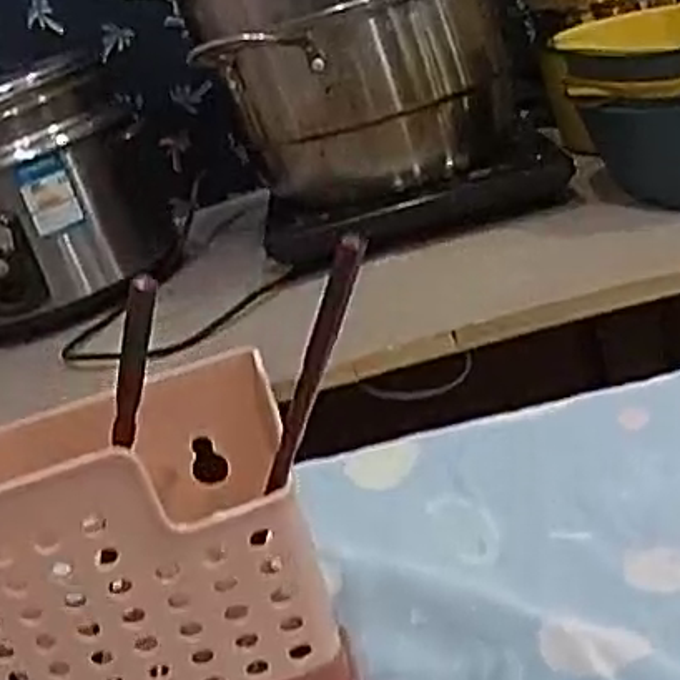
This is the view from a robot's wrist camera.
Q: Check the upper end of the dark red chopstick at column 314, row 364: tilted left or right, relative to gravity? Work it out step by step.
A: Ends: upper column 355, row 234; lower column 272, row 495
Axis, lower to upper (right, down, forward): (0.25, -0.76, -0.60)
Up: (-0.28, -0.90, -0.35)
Result: right
